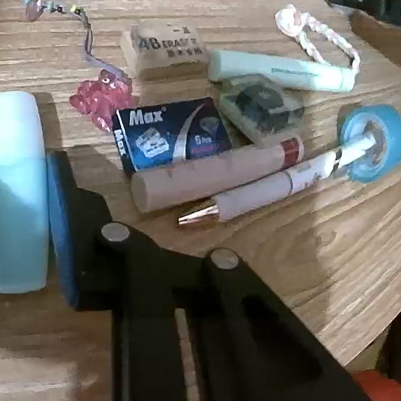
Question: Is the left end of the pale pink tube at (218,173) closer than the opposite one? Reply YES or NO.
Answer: YES

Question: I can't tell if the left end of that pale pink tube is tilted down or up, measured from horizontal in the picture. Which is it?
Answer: Down.

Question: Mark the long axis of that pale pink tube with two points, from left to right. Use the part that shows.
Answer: (132,193) and (303,147)

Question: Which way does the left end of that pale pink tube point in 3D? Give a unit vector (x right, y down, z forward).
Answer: (-0.84, 0.20, -0.50)

